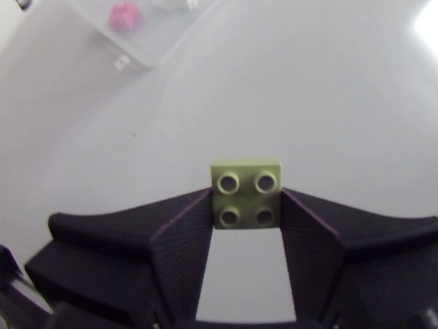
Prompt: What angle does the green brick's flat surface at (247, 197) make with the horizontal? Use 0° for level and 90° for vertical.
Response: 14°

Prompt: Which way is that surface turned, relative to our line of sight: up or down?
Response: Down

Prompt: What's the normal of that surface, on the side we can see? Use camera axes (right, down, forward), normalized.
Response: x=-0.09, y=0.17, z=-0.98

